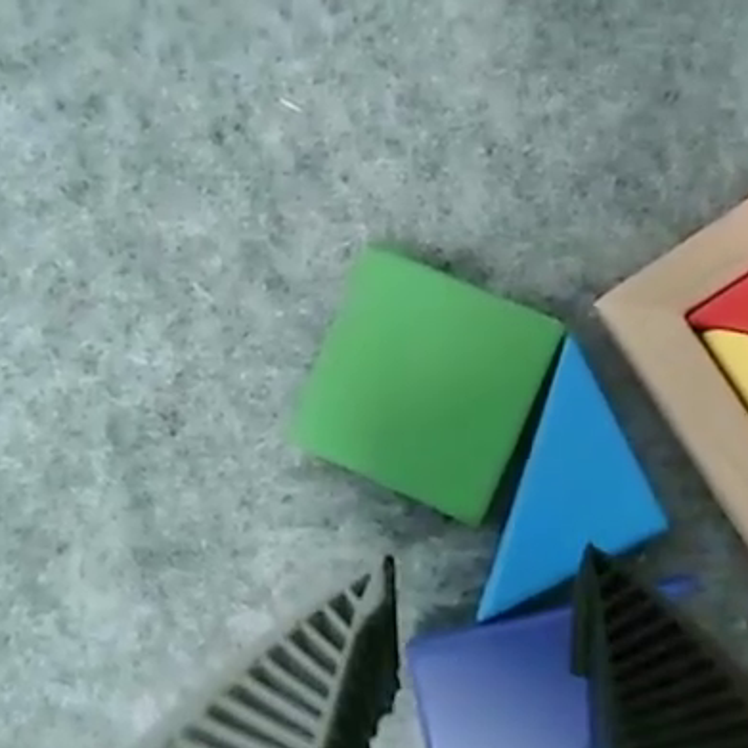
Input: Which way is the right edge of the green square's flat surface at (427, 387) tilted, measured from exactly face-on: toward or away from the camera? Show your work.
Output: Normal (right, down, forward): (-0.23, -0.10, -0.97)
Result: toward the camera
